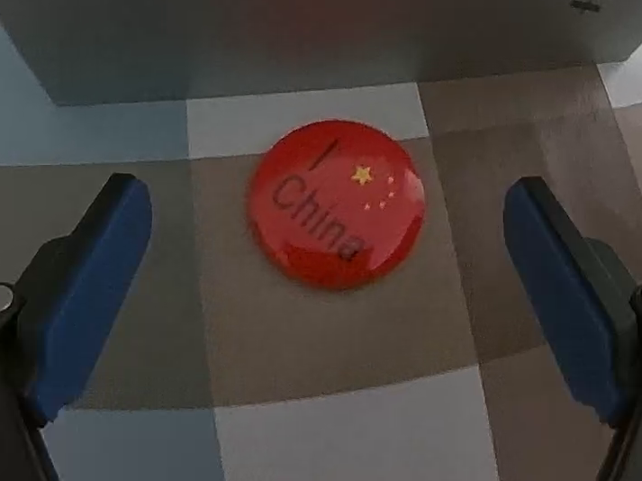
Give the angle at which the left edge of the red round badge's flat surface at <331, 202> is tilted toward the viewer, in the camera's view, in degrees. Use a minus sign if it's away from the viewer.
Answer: 1
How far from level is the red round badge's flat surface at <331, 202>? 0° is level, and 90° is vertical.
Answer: 6 deg
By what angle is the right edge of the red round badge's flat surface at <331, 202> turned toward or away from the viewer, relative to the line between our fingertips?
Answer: 0 deg
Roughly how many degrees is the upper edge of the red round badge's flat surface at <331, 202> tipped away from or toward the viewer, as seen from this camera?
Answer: away by 15 deg
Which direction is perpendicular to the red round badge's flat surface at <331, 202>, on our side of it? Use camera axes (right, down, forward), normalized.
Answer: x=0.01, y=-0.19, z=-0.98
